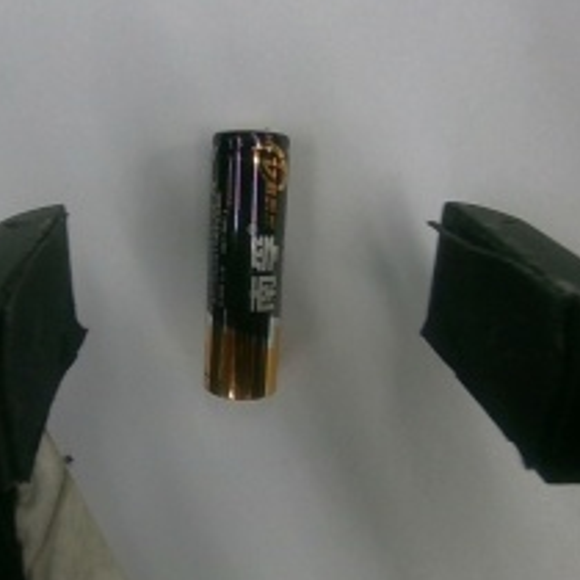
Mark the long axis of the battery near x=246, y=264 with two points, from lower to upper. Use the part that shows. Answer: x=241, y=398 and x=250, y=131
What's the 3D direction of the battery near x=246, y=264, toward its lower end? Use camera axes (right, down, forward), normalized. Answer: x=-0.05, y=0.98, z=0.18
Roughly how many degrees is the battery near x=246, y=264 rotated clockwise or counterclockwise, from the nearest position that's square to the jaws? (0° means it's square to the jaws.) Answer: 1° clockwise.
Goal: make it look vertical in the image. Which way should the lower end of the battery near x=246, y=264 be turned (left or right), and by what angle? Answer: Turn it 2° right.
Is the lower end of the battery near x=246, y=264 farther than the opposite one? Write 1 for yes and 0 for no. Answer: 1
